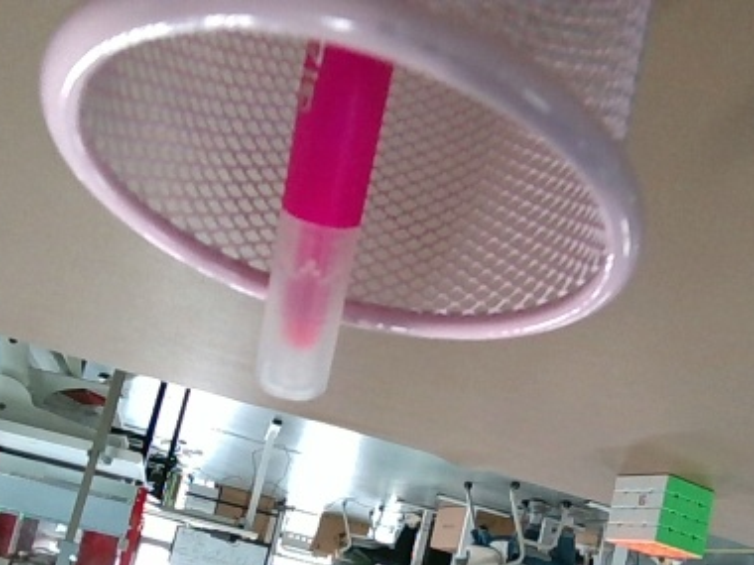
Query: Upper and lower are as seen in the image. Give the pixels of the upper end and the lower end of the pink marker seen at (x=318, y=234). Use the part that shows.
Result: (x=350, y=50) and (x=291, y=399)
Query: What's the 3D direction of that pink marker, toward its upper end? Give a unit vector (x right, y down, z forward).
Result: x=0.21, y=-0.91, z=-0.36
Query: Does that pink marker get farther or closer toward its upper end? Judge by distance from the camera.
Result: Closer.
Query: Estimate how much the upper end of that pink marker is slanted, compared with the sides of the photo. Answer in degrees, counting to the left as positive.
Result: -10
